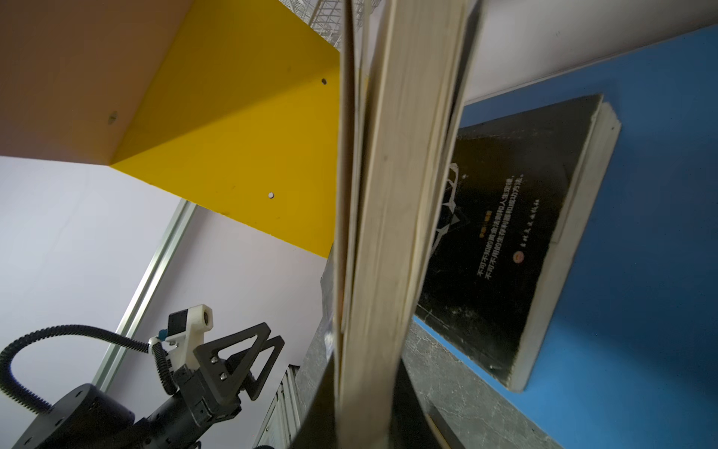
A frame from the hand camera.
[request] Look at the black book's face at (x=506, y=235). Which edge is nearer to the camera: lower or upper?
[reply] The lower edge.
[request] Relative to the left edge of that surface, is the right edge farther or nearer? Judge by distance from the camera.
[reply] Nearer.
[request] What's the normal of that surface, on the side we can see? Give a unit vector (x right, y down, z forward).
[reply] [-0.87, -0.30, -0.40]
